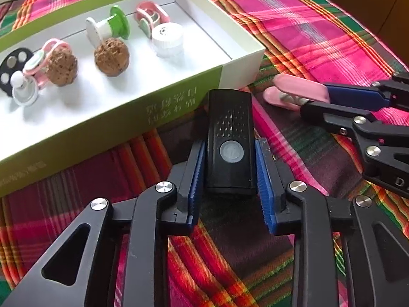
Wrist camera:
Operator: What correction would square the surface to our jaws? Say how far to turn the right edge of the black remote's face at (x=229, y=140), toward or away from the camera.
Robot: turn it toward the camera by 6°
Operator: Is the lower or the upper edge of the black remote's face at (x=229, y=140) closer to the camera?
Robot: lower
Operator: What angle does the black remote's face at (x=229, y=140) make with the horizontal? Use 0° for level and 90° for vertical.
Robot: 2°
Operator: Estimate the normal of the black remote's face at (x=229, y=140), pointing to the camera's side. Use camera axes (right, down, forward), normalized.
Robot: [0.02, -0.39, -0.92]
